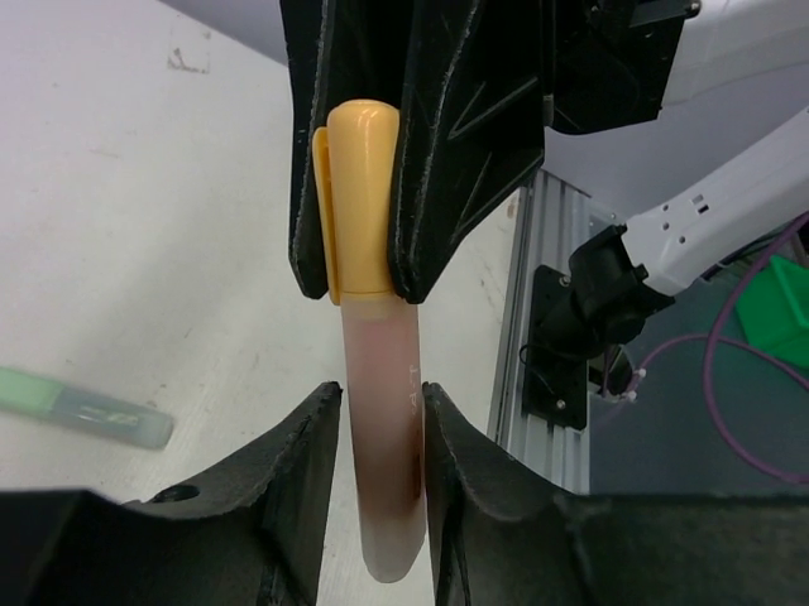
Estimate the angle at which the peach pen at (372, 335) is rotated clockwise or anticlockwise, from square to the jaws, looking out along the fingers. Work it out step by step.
Ends: upper (342, 101); lower (404, 580)
Axis, lower to upper (right, down, forward): (-0.10, -0.95, -0.29)
Fingers: (0.00, -0.74, 0.67)
Result: 7° anticlockwise

